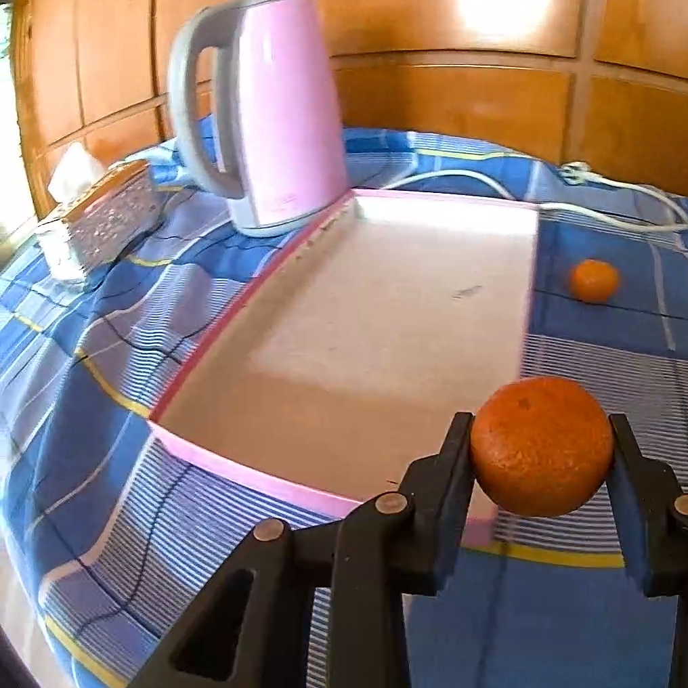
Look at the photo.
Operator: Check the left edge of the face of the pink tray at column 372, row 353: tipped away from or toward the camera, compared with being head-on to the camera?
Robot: Away
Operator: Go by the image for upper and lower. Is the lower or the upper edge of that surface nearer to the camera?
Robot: Lower
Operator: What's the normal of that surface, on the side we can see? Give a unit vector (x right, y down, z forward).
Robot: (-0.19, -0.74, -0.65)
